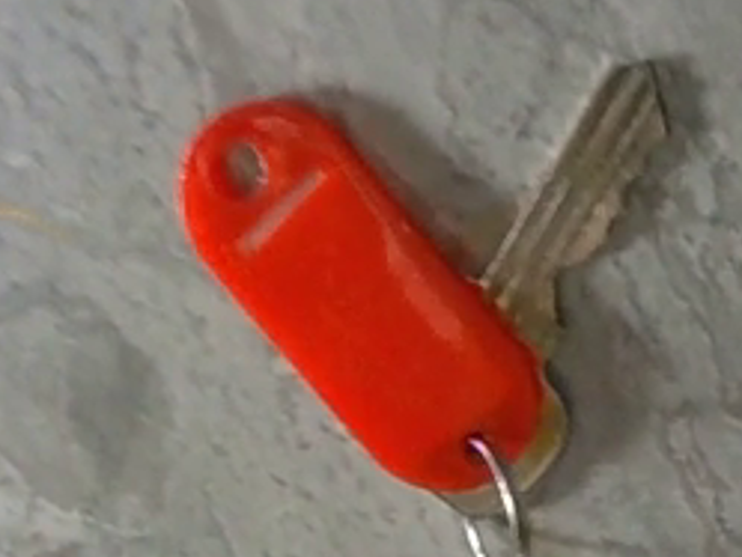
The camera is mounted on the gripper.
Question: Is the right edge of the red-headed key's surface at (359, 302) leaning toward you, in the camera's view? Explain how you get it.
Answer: Normal (right, down, forward): x=-0.37, y=0.18, z=-0.91
Result: Yep.

